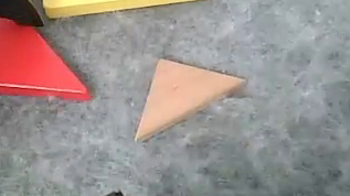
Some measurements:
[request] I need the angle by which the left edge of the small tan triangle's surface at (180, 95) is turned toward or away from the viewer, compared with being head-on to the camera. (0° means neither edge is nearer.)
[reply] toward by 2°
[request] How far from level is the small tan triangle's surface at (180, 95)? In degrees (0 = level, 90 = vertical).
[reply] 4°
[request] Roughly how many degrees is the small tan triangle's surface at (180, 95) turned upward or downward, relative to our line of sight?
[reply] up by 17°
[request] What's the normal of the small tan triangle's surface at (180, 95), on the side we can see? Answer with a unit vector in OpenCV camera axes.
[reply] [0.02, -0.29, -0.96]
